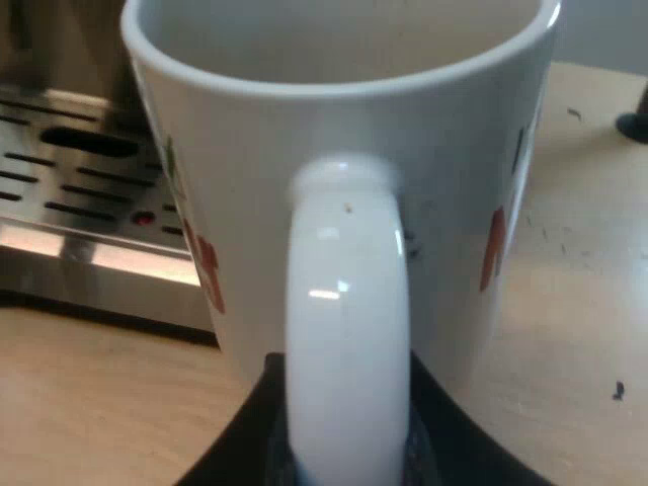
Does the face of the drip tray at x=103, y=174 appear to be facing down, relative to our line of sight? no
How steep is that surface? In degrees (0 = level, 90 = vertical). 2 degrees
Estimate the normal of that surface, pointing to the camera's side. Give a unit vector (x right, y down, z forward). x=0.09, y=-0.71, z=-0.69
